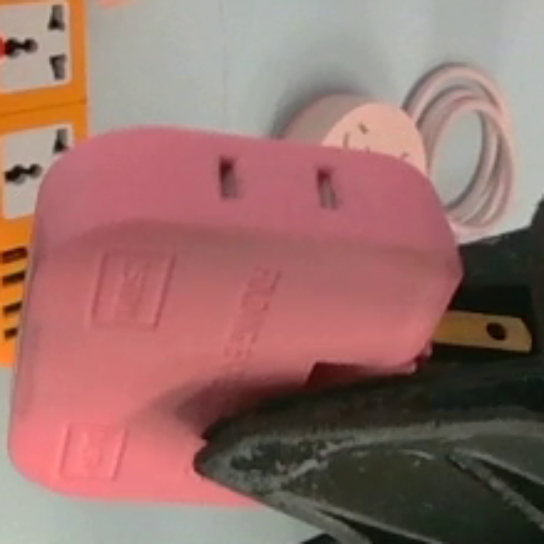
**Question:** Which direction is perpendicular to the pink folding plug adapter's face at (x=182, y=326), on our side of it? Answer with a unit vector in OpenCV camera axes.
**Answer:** x=0.09, y=0.75, z=-0.65

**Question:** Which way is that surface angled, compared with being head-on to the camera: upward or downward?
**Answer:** downward

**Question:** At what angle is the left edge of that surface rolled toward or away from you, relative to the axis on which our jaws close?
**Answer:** toward me by 4 degrees

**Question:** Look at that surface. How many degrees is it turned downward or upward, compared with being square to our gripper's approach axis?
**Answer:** upward by 11 degrees

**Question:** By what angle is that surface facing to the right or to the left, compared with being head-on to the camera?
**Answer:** to the right by 3 degrees

